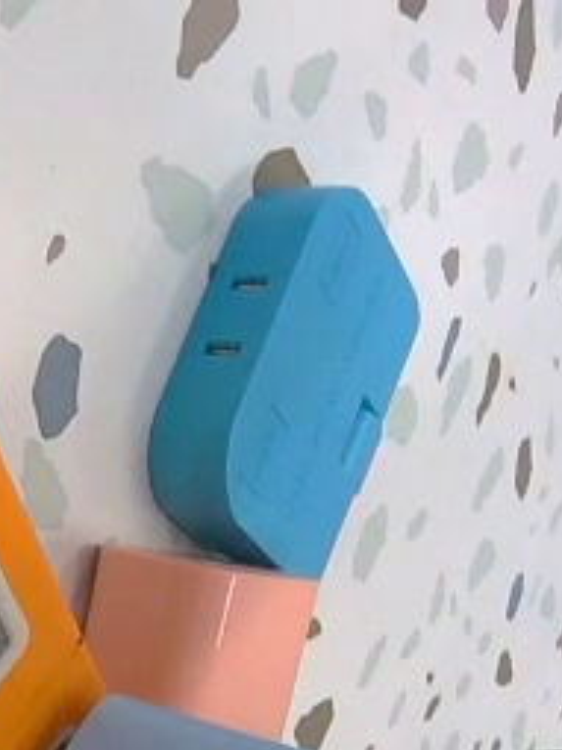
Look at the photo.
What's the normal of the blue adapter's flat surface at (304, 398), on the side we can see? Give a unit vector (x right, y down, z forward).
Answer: x=0.87, y=0.09, z=-0.48
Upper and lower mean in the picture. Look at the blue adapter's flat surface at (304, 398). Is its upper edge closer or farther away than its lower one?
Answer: closer
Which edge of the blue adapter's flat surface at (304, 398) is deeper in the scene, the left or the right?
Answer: right
